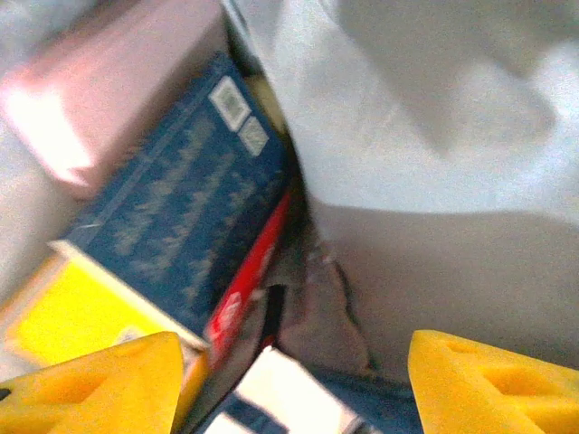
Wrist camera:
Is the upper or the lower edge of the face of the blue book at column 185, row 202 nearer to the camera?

the lower edge

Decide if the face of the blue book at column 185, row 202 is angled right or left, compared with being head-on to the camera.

right

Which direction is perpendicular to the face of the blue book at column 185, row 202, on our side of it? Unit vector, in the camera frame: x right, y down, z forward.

x=0.82, y=-0.11, z=-0.57

